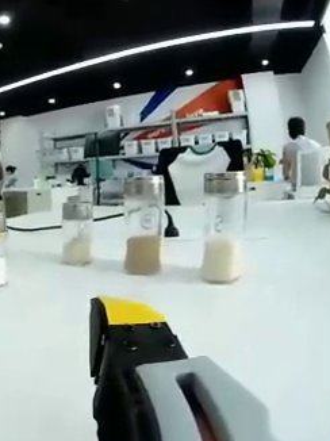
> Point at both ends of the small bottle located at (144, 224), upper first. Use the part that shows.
(144, 175) and (140, 274)
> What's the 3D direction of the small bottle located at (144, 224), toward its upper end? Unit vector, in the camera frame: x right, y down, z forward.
[0.02, -0.99, -0.13]
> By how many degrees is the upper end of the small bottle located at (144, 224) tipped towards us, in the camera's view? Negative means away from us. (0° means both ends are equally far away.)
8
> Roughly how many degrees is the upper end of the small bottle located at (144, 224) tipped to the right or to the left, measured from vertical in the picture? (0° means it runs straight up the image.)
to the right by 2°
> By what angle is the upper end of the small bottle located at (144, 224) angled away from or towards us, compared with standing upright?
away from us by 1°
